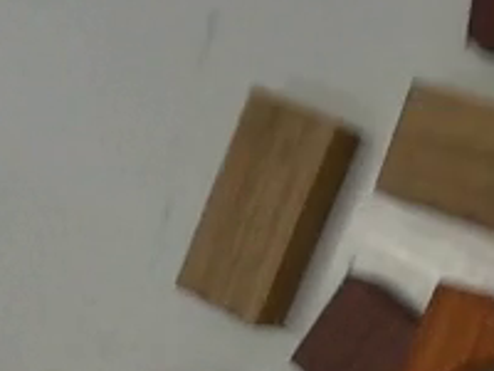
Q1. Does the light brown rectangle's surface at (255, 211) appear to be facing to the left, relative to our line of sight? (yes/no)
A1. Yes

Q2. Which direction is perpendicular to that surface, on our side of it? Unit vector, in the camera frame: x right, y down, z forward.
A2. x=-0.50, y=-0.16, z=-0.85

